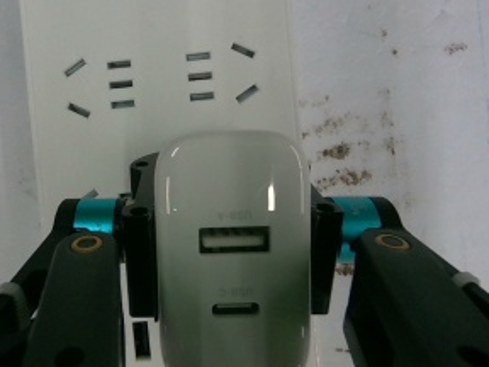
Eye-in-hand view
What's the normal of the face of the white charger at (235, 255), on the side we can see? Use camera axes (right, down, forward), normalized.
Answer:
x=0.15, y=0.11, z=-0.98
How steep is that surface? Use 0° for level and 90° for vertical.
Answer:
2°.
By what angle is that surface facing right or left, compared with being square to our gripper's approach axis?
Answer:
2° left.
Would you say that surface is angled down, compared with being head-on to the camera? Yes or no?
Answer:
Yes.
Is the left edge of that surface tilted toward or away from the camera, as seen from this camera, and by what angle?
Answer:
7° toward.
